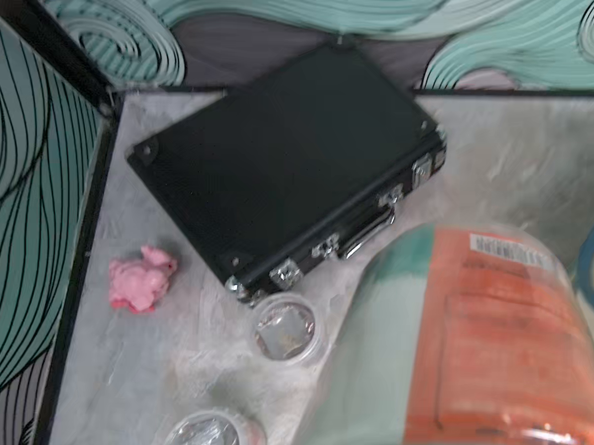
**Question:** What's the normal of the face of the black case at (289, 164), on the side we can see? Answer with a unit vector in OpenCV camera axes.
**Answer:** [-0.31, -0.49, -0.81]

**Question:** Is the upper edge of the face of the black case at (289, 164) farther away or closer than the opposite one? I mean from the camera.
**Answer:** Farther away.

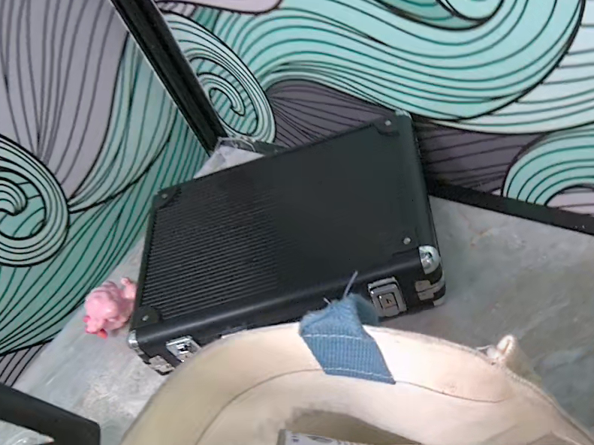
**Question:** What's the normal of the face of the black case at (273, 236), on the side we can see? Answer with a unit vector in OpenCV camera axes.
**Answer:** [-0.37, -0.71, -0.60]

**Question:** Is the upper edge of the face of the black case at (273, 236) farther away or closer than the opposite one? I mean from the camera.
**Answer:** Farther away.

